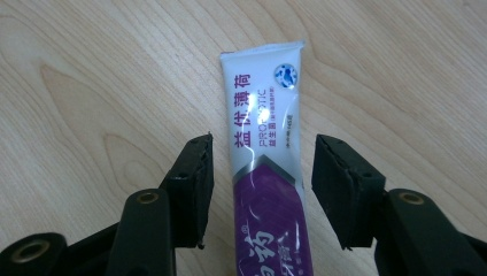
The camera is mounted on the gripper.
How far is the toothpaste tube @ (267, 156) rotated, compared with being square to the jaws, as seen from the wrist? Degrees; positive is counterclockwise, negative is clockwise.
4
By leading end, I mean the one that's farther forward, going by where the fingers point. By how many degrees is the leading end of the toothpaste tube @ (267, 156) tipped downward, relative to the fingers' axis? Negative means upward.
-59
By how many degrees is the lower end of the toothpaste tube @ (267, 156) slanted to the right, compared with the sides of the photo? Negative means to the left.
4
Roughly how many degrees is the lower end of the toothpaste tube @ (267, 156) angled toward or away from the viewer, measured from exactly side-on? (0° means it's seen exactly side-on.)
toward by 10°
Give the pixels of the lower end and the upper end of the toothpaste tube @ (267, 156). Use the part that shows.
(275, 275) and (259, 44)
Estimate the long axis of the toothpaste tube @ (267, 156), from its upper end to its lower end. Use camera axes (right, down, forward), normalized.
x=0.05, y=0.97, z=-0.22
